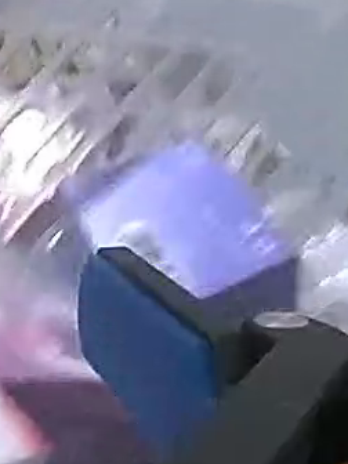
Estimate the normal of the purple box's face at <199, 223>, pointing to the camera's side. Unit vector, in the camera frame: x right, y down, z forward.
(0.04, -0.73, -0.68)
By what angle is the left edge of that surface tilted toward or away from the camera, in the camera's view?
4 degrees toward
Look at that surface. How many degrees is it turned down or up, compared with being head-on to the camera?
47 degrees up
